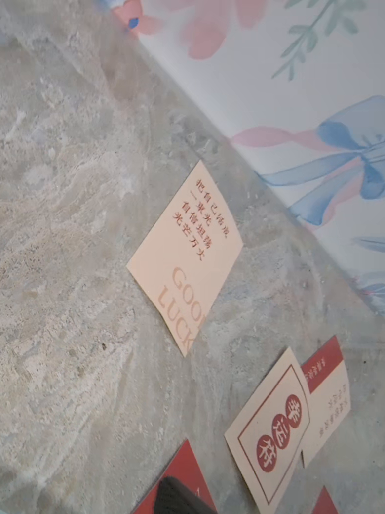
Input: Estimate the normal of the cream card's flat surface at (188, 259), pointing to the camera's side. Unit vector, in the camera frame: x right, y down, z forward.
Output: [0.84, -0.16, -0.51]
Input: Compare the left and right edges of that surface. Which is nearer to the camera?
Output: Left.
